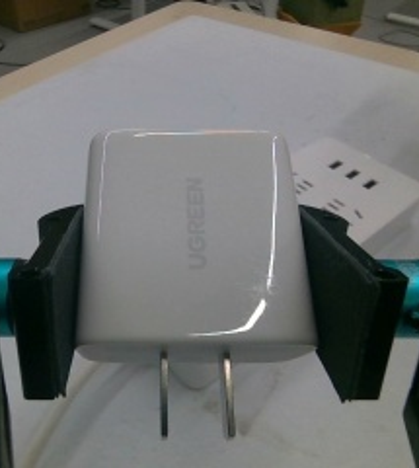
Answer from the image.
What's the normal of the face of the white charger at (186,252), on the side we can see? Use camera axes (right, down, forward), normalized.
(0.12, -0.42, -0.90)
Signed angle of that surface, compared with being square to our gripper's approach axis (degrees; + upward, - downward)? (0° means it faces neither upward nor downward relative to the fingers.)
43
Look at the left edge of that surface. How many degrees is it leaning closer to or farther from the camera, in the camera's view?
closer by 4°
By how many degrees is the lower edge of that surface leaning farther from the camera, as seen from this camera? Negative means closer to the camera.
-22
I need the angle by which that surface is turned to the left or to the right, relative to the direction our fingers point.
left by 1°
